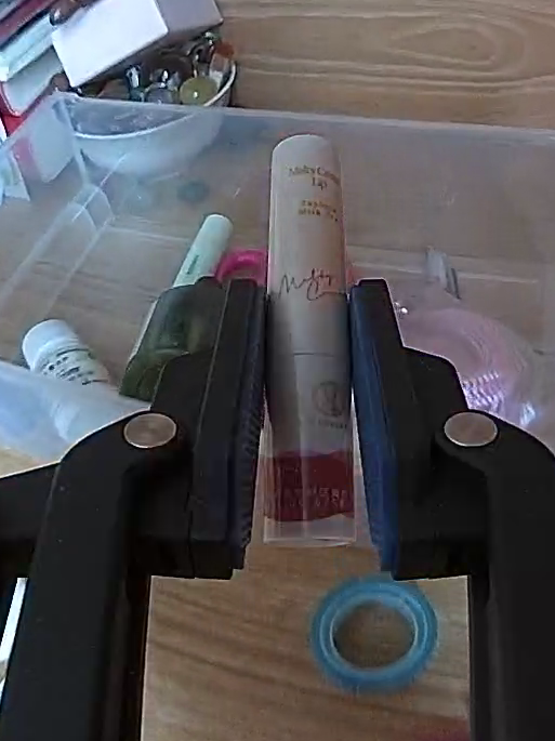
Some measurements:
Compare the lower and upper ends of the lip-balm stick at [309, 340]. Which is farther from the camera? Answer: upper
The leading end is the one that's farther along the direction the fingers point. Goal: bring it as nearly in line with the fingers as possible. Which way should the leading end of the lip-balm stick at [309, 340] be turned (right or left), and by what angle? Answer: 0 deg
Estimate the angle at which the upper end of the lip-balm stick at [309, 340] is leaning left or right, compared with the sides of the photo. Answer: 1 deg left
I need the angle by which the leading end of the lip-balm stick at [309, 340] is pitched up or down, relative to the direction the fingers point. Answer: 34 deg up
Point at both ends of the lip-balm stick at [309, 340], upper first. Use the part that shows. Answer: [307, 135] and [310, 543]
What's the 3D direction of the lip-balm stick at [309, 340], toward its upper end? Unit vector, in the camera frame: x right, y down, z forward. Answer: (0.02, -0.93, 0.37)
